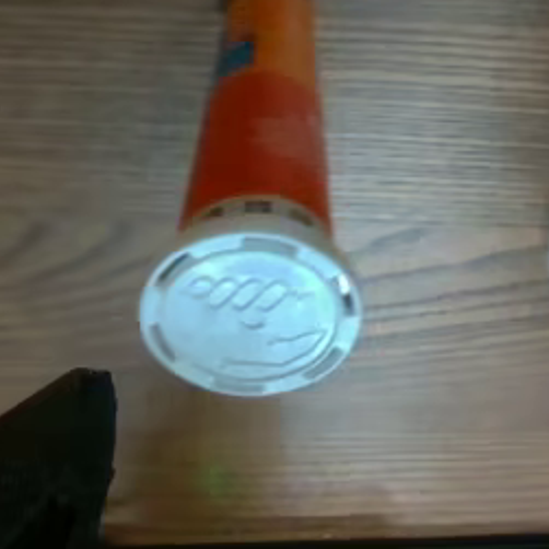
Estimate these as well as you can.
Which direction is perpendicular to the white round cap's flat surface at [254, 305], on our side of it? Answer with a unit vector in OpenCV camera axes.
[0.00, 0.63, -0.78]
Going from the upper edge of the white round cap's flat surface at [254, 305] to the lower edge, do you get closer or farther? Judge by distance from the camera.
farther
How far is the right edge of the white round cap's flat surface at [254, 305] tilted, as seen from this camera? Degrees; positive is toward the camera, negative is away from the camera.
1
